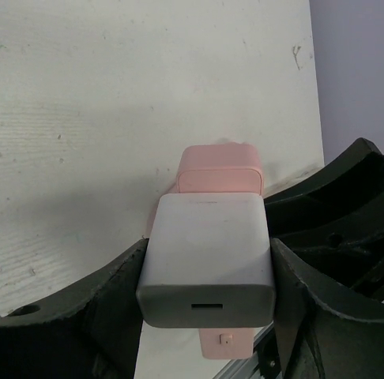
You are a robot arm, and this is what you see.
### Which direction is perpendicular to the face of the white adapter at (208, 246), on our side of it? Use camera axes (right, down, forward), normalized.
(-0.08, -0.79, -0.61)

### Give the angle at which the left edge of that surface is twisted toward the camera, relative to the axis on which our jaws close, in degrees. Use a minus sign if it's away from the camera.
-1

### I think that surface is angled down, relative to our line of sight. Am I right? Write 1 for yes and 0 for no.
0

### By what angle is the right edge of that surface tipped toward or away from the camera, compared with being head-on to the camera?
4° toward

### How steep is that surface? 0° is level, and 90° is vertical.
67°

